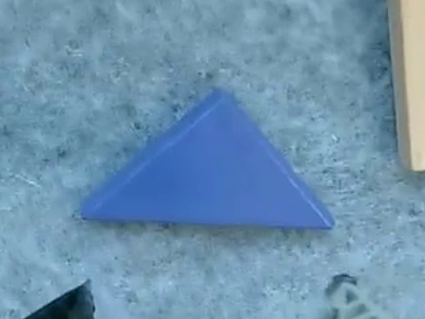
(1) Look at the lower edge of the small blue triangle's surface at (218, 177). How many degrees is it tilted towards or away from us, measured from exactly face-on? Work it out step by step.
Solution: Normal (right, down, forward): x=0.11, y=0.28, z=-0.95
Result: away by 18°
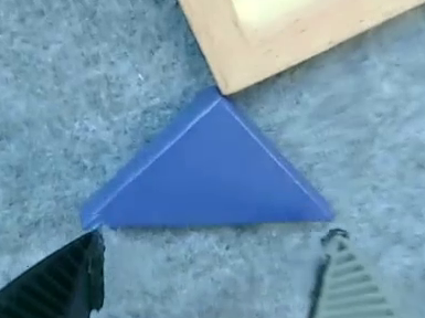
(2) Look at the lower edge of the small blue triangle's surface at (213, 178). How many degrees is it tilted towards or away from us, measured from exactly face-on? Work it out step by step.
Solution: Normal (right, down, forward): x=0.14, y=0.46, z=-0.88
Result: away by 30°
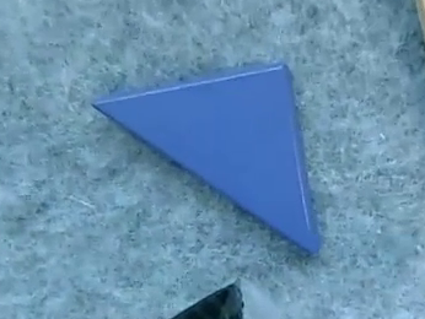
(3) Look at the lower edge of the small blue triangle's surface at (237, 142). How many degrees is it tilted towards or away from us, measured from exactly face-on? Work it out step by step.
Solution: Normal (right, down, forward): x=-0.17, y=0.15, z=-0.97
Result: away by 7°
